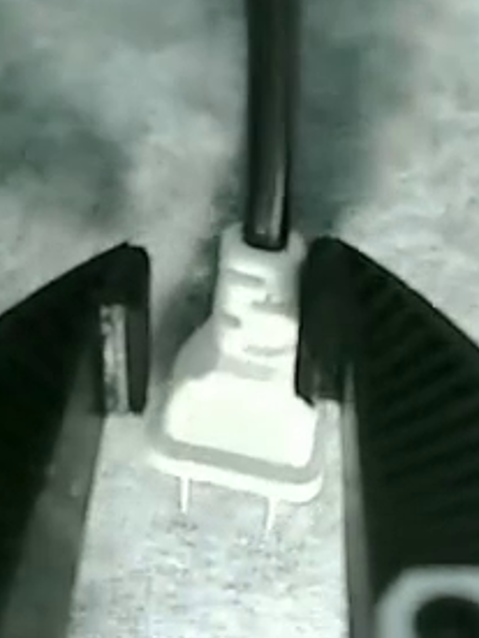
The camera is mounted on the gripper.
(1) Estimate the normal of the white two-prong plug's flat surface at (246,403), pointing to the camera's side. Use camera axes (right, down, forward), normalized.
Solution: x=-0.08, y=0.73, z=-0.68
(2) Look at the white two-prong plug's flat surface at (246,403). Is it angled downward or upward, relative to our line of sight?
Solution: Down
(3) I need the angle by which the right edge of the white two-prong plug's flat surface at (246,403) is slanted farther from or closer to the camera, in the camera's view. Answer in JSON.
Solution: {"direction": "closer", "degrees": 6}
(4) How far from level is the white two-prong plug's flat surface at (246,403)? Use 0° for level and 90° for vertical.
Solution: 5 degrees
